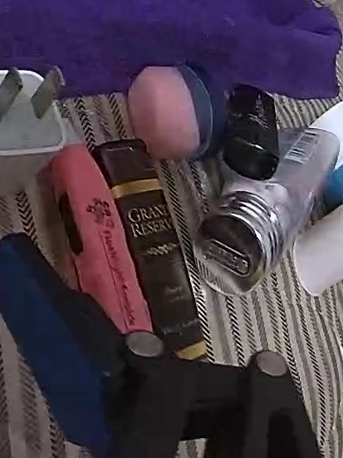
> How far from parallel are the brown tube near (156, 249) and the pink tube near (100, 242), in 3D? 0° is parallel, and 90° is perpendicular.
3°
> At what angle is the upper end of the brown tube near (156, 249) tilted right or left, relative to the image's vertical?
17° left
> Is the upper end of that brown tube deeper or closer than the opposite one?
deeper
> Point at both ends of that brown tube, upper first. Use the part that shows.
(116, 135) and (185, 366)
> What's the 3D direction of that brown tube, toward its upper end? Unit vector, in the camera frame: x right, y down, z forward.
[-0.37, -0.92, 0.16]
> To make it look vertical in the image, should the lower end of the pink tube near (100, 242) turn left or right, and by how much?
turn it 19° left
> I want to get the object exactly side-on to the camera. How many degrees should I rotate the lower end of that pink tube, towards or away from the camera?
turn it 11° away from the camera
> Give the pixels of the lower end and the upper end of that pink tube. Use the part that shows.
(130, 340) and (64, 146)
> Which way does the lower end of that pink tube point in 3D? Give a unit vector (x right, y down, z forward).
[0.41, 0.90, -0.15]
